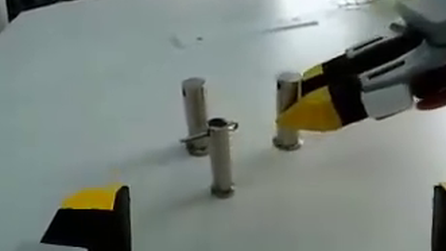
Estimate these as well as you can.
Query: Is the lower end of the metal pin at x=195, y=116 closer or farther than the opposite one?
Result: Farther
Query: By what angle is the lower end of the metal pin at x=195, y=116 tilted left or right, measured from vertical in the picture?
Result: Right by 3 degrees
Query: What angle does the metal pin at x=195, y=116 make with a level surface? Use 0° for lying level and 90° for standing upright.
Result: 86 degrees
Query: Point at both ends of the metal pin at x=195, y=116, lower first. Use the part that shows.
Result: x=198, y=156 and x=193, y=77
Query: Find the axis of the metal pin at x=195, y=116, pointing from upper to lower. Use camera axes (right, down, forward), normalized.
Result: [-0.01, 0.82, 0.58]
